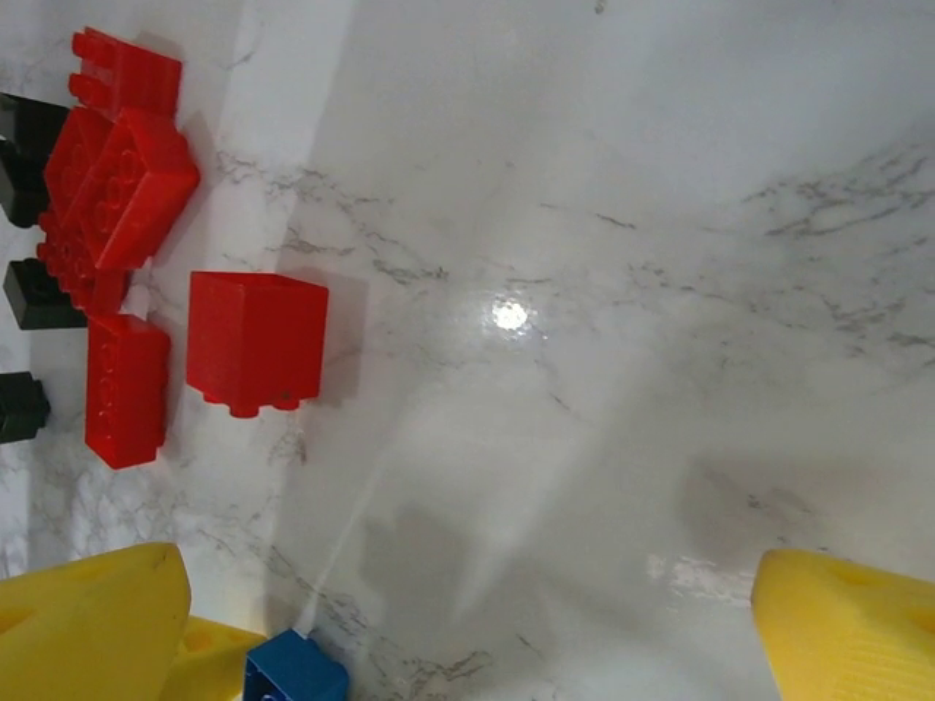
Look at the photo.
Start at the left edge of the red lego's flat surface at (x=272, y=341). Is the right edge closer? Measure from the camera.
no
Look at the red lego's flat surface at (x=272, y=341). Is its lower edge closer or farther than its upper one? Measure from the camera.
farther
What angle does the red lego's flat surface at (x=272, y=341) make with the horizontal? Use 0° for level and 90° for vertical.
88 degrees
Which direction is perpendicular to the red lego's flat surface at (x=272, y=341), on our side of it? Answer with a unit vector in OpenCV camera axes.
(0.77, 0.25, -0.59)
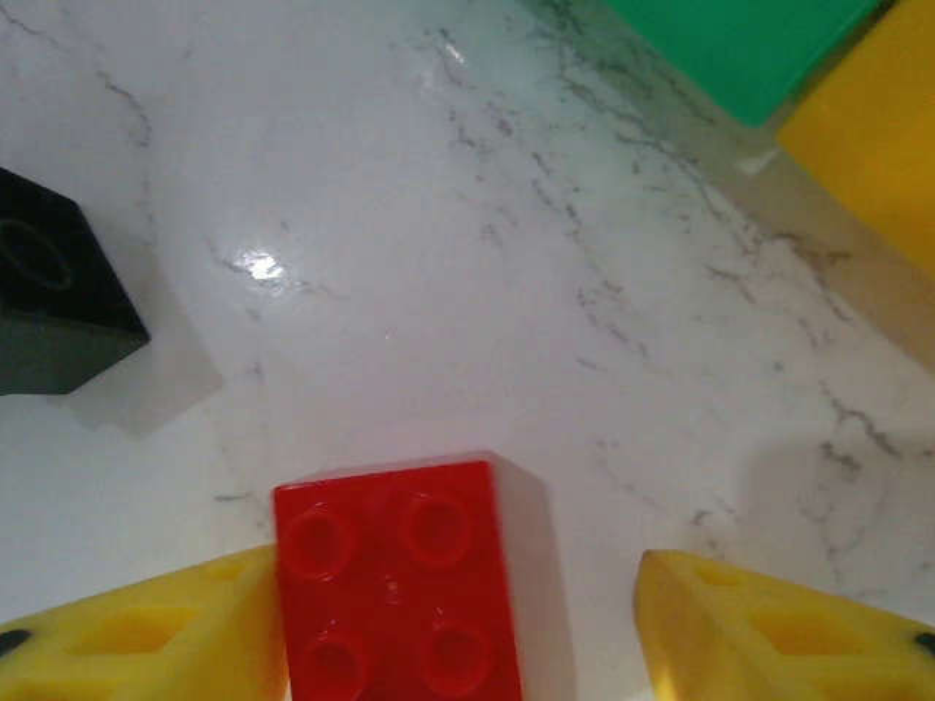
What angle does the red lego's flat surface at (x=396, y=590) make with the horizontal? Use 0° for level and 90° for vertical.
9 degrees
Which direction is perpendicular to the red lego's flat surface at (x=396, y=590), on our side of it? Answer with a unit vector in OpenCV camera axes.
(0.05, -0.19, -0.98)
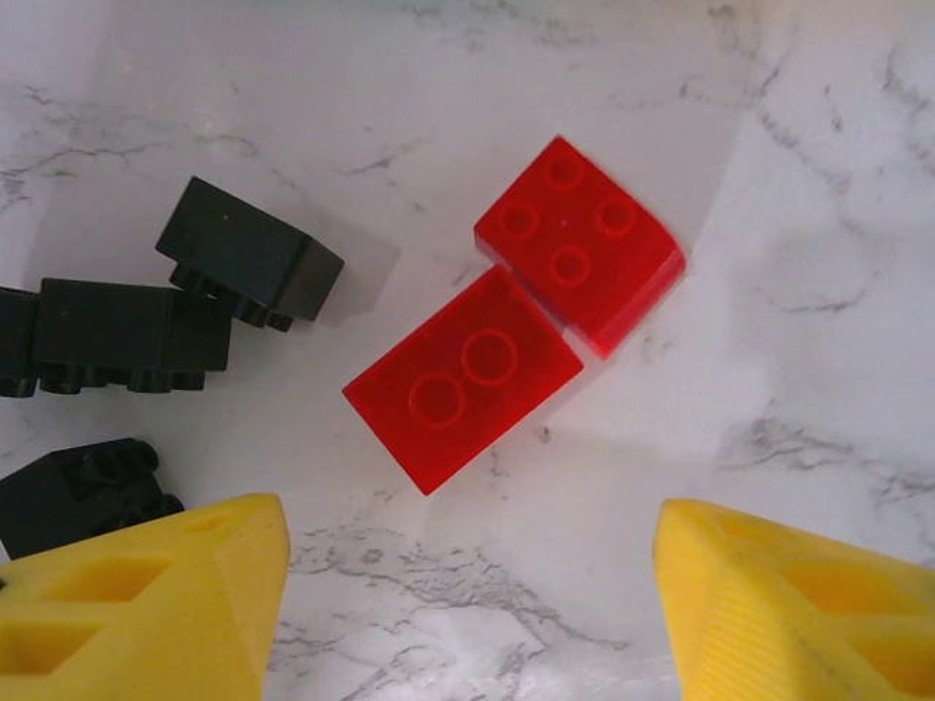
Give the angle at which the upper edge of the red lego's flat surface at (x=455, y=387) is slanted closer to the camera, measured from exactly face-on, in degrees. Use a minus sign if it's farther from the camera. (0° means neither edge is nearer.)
3
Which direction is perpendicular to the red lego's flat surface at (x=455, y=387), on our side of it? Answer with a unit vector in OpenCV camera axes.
(0.01, -0.01, -1.00)
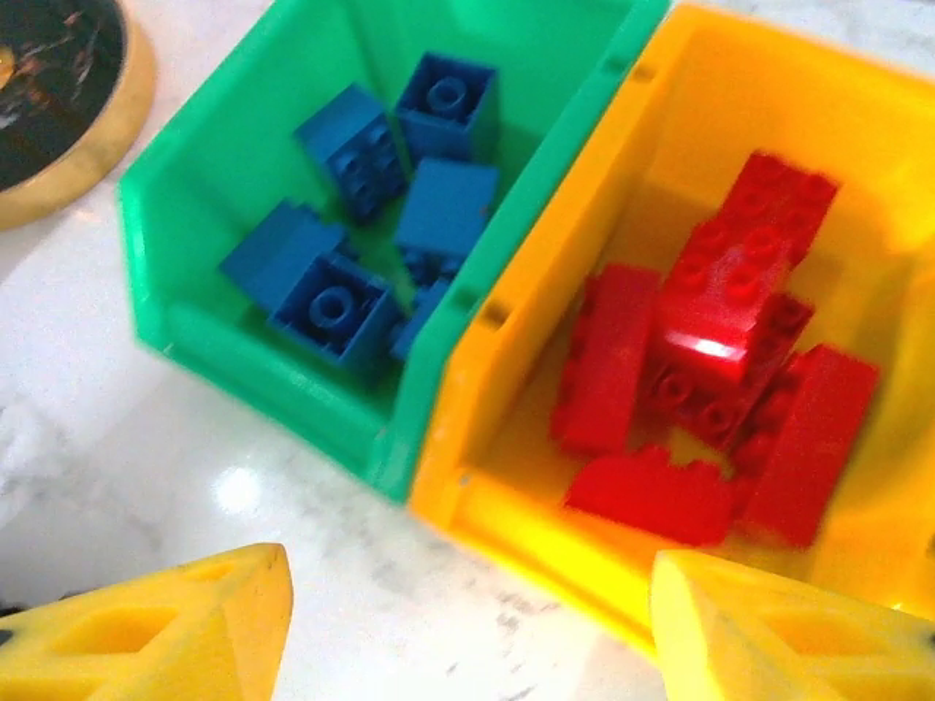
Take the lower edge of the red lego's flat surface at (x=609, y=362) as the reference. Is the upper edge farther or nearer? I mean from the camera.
farther
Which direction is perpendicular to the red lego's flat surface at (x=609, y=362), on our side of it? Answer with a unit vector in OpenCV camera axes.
(-0.16, -0.33, -0.93)
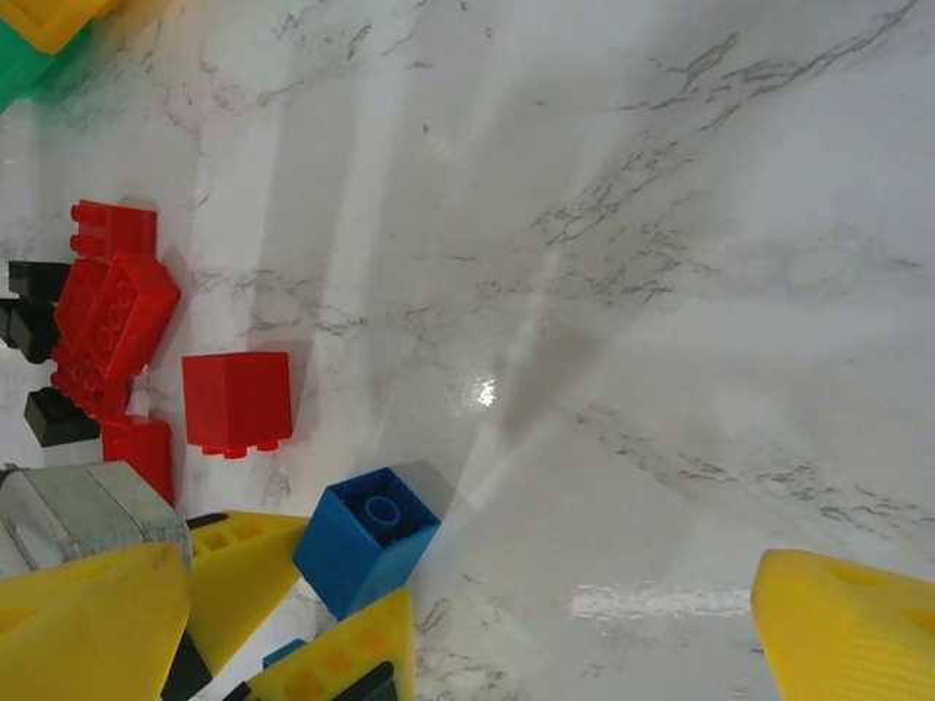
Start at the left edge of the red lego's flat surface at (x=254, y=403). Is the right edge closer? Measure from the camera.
no
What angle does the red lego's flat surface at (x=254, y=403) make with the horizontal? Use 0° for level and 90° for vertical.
87 degrees
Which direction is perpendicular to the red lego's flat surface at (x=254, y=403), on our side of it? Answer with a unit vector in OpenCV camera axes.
(0.80, 0.01, -0.60)
